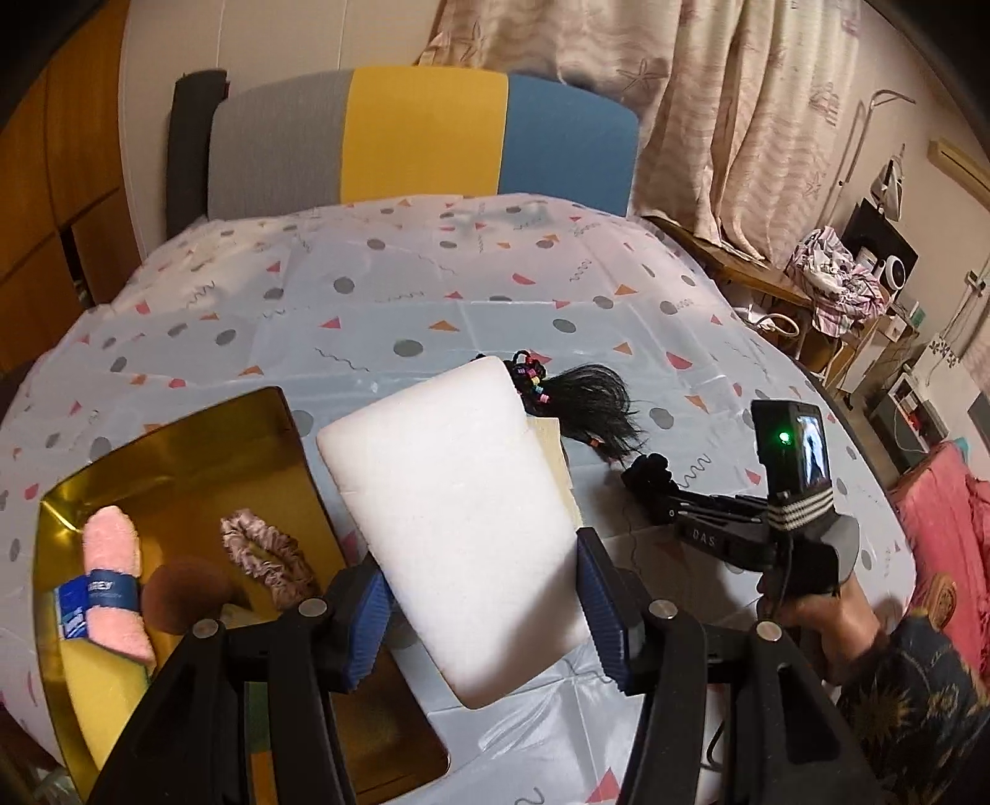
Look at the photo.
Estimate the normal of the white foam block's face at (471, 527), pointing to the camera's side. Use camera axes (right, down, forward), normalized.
x=0.31, y=-0.13, z=-0.94

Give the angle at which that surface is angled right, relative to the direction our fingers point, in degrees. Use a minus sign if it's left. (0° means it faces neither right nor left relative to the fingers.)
17

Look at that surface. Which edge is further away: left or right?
Right

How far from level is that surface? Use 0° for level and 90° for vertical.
37 deg

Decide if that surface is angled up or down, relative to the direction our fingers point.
Up

